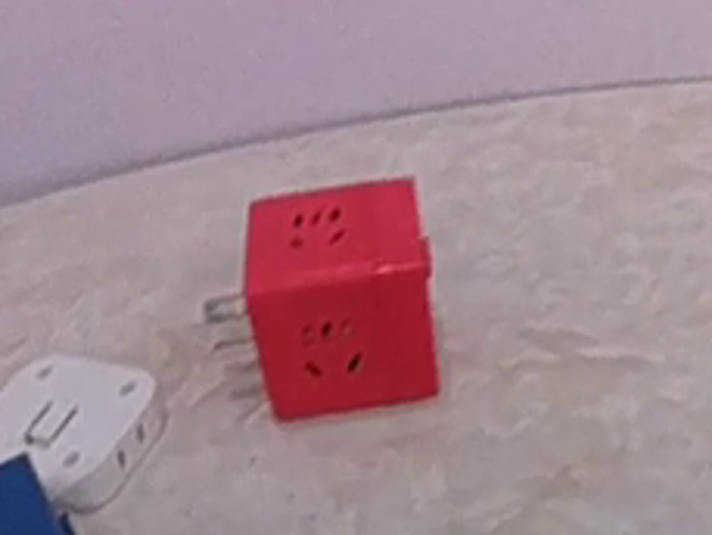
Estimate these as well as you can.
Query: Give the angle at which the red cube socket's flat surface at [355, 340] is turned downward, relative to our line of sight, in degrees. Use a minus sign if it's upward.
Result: 37
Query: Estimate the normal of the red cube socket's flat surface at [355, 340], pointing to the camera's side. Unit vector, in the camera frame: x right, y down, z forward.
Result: (0.04, 0.55, -0.83)
